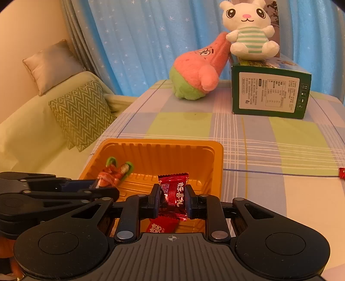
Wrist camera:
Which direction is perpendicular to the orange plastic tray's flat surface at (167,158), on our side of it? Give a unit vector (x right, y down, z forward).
[-0.28, 0.44, -0.85]
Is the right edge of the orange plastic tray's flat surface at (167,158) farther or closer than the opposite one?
Closer.
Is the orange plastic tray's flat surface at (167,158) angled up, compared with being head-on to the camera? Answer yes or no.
No.
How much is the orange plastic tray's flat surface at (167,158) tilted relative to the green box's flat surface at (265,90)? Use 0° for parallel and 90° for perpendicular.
12 deg.
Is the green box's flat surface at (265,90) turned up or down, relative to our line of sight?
Down.
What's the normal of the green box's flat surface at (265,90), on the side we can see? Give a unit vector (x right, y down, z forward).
[-0.28, 0.62, -0.73]
